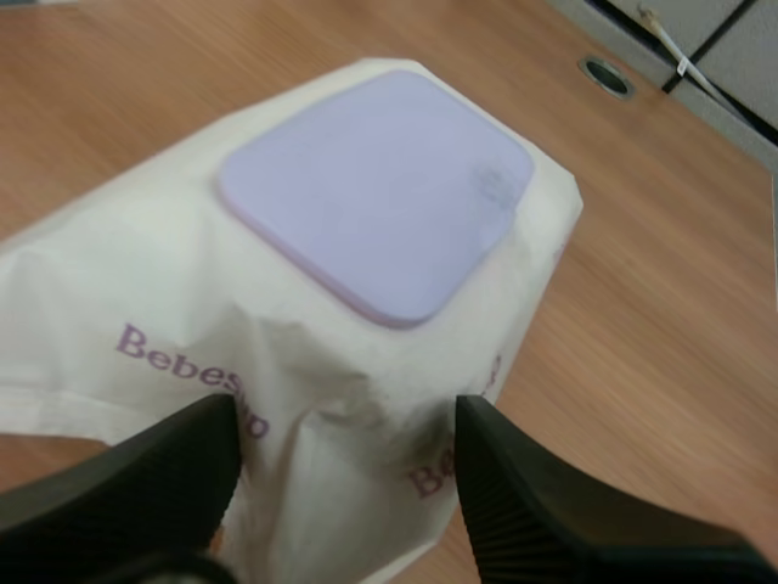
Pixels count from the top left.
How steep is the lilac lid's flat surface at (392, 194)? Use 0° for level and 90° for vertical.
2 degrees

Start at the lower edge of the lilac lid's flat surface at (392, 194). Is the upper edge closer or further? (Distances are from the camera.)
Further

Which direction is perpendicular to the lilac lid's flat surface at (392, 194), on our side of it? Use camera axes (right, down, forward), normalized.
x=0.37, y=-0.53, z=-0.76

